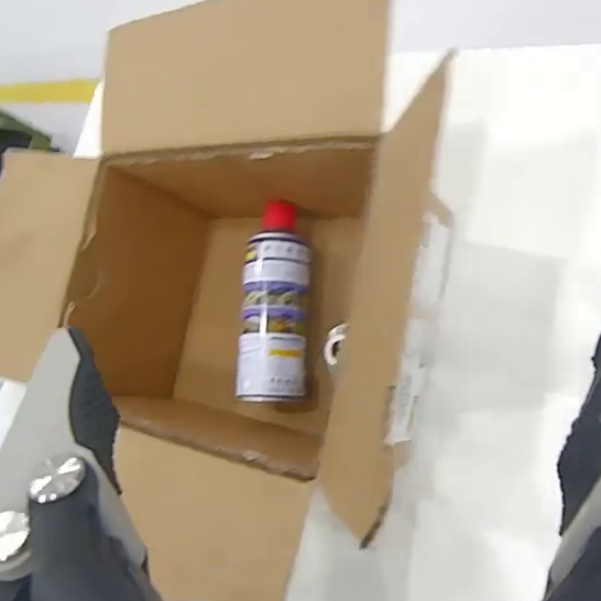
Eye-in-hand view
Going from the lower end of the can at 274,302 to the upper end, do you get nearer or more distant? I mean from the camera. more distant
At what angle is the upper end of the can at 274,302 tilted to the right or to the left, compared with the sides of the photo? 2° right
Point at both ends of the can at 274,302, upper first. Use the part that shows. 278,201 and 271,403
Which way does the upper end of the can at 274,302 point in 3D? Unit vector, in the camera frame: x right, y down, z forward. (0.02, -0.98, 0.21)
